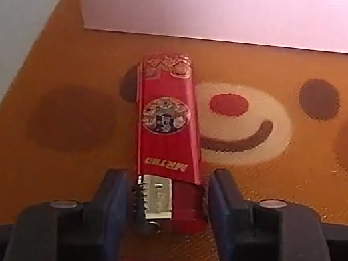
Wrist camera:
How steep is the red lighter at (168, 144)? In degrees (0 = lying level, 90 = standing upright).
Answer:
2 deg
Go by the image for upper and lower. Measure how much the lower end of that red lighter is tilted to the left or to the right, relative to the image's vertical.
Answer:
3 deg to the right
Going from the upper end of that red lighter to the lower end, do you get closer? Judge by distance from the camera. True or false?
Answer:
true
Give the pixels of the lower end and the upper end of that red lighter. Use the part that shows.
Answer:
(172, 234) and (164, 54)
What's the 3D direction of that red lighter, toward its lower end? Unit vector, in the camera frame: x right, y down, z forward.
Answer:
(0.04, 0.79, -0.62)
